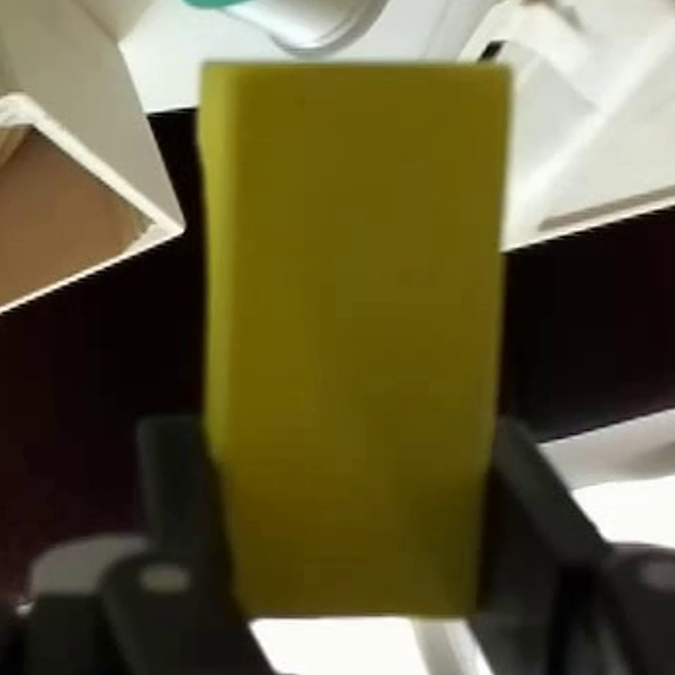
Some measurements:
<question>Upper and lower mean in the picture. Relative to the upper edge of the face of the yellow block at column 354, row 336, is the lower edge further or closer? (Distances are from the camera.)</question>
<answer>Further.</answer>
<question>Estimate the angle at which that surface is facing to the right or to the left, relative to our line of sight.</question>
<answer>12° right.</answer>
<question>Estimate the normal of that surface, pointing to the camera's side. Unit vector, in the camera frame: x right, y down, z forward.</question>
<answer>[0.19, 0.18, -0.97]</answer>
